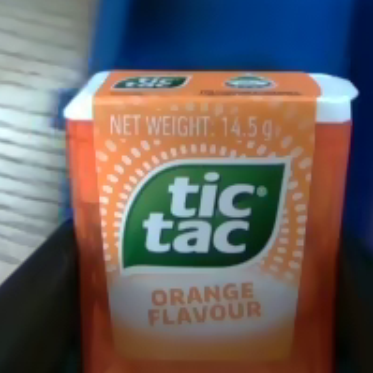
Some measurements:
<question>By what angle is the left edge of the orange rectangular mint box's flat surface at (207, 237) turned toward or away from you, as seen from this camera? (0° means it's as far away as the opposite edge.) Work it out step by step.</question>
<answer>Normal (right, down, forward): x=-0.06, y=0.37, z=-0.93
Result: 2 degrees away</answer>
